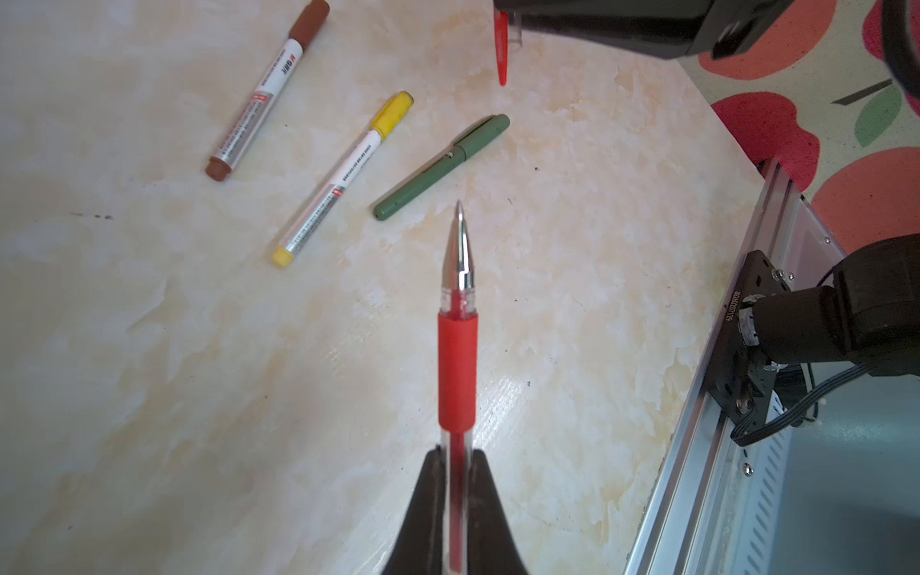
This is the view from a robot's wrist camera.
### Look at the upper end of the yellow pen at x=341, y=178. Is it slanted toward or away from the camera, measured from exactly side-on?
away

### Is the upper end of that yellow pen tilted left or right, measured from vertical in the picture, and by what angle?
38° right

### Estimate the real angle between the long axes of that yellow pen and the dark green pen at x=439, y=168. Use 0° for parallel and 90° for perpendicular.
17°

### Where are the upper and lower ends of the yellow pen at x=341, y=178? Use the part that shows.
x=408, y=92 and x=274, y=263

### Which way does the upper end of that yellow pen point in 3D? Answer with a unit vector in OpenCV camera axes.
x=0.41, y=-0.81, z=0.41

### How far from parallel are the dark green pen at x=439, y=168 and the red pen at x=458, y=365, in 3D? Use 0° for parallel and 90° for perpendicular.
56°

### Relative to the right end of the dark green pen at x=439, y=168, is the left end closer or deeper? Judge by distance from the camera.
closer

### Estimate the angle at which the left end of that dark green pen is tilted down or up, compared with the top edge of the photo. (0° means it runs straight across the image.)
37° down

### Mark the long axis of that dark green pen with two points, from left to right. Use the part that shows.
x=375, y=216 and x=507, y=116

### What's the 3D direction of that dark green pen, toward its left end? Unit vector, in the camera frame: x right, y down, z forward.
x=-0.64, y=0.63, z=-0.44

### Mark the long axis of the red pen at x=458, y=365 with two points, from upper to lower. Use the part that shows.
x=461, y=201 and x=453, y=574

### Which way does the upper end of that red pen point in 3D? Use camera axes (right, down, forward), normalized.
x=0.02, y=-0.99, z=-0.16

